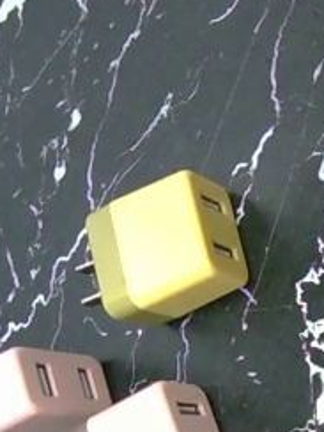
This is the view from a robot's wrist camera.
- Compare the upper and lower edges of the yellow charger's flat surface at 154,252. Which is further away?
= upper
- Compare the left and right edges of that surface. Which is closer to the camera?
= right
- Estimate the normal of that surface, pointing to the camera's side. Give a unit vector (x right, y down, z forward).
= x=-0.61, y=-0.25, z=-0.76
